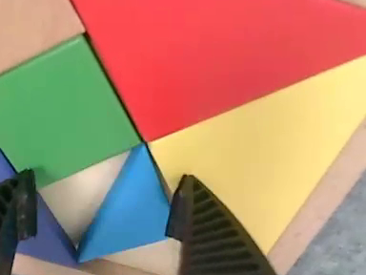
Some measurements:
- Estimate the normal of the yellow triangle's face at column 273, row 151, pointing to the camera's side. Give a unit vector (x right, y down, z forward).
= x=0.19, y=0.51, z=-0.84
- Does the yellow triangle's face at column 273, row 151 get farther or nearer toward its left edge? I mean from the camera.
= nearer
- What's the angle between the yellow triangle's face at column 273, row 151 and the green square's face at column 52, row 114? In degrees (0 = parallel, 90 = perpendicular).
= 2°
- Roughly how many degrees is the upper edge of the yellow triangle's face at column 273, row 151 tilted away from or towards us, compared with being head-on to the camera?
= towards us by 34°
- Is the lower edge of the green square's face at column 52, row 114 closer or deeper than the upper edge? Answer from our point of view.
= deeper
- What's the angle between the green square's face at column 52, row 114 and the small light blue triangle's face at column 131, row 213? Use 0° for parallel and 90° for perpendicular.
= 5°
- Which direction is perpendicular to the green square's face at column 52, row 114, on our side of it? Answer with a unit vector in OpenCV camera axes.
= x=0.21, y=0.53, z=-0.82
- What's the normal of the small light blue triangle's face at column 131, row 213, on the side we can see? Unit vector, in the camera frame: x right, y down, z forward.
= x=0.15, y=0.48, z=-0.87
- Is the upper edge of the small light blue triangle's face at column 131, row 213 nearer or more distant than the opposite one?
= nearer
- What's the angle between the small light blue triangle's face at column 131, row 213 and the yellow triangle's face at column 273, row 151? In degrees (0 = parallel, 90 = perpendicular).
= 3°
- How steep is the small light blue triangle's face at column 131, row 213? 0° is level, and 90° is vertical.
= 7°
